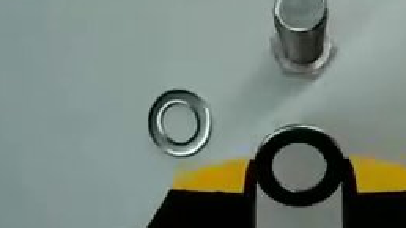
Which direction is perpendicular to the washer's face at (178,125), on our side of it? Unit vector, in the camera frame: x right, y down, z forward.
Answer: [-0.30, -0.02, -0.95]
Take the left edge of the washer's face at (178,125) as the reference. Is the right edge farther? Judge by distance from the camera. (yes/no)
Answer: No
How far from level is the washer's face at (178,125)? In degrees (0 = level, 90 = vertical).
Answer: 1°
